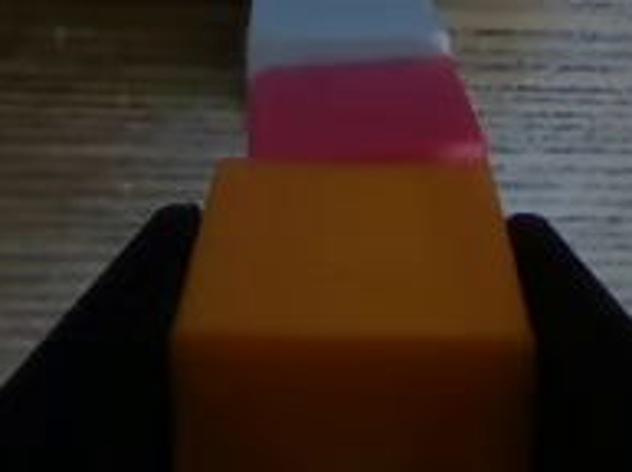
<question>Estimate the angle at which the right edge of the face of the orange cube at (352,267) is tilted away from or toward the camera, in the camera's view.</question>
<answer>3° away</answer>
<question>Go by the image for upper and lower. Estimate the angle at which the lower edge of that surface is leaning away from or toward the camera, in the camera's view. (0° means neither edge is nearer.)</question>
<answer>53° toward</answer>
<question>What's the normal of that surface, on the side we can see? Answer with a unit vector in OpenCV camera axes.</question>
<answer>x=0.01, y=-0.81, z=-0.58</answer>
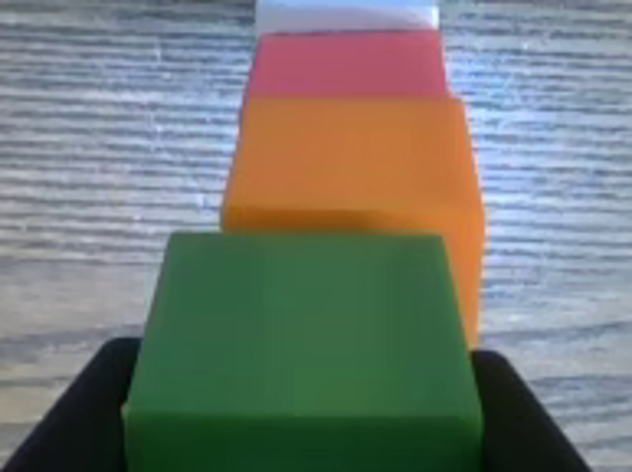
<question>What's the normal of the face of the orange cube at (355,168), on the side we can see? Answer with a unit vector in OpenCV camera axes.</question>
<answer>x=-0.01, y=-0.80, z=-0.60</answer>
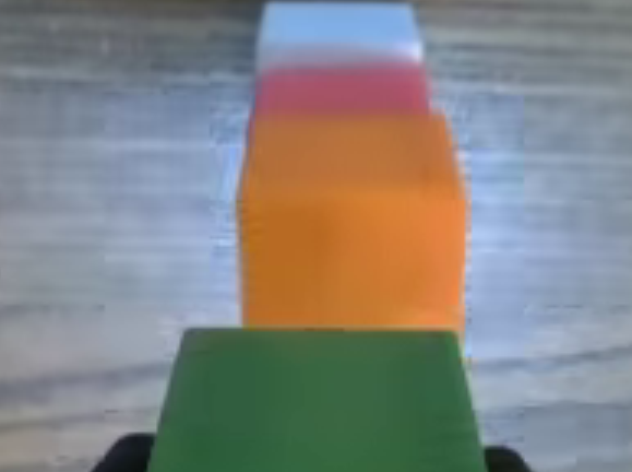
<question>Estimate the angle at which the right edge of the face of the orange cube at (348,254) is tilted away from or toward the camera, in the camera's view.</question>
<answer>1° toward</answer>
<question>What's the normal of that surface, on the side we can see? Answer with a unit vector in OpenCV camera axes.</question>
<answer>x=-0.05, y=0.38, z=-0.92</answer>
